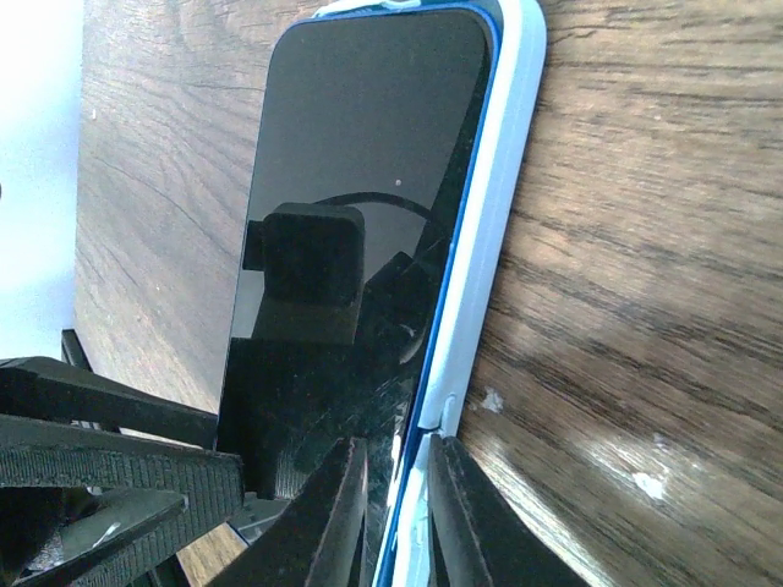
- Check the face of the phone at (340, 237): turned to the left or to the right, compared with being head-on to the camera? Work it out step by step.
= Normal (right, down, forward): [-0.64, 0.03, -0.77]
Result: To the left
